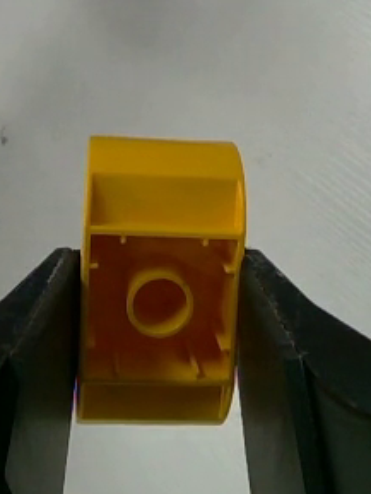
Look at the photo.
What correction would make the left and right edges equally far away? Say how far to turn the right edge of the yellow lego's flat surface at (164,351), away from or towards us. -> Turn it 4 deg towards us
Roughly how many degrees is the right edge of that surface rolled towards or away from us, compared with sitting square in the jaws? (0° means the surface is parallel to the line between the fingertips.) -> 4 deg away from us
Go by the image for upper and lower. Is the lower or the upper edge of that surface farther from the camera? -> The lower edge
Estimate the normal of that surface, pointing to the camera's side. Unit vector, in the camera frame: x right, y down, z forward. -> [0.10, 0.26, -0.96]
